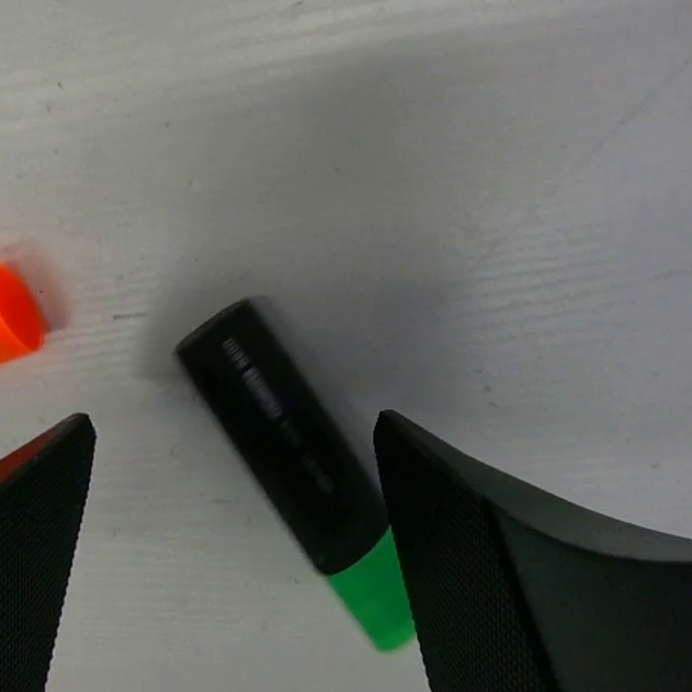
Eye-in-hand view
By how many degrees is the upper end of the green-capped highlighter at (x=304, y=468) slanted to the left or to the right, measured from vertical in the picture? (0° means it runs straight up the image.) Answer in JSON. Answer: {"direction": "left", "degrees": 32}
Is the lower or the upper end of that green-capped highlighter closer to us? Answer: The upper end.
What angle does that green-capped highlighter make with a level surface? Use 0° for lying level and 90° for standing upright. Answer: 5 degrees.
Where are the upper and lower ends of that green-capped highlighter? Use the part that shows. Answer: (x=211, y=318) and (x=410, y=639)
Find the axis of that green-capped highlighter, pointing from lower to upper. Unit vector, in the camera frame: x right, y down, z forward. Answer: x=-0.48, y=-0.84, z=-0.26
